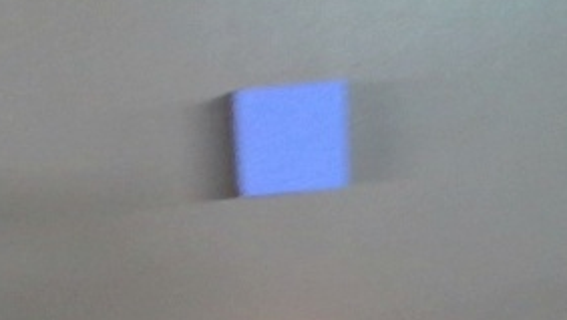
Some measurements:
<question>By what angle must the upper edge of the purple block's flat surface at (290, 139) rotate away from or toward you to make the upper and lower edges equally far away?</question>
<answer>Turn it 6° away from me.</answer>
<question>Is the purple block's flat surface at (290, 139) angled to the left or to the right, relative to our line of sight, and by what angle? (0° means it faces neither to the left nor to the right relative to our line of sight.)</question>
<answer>7° to the right.</answer>
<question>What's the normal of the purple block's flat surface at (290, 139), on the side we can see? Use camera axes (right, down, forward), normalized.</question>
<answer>(0.12, 0.13, -0.98)</answer>
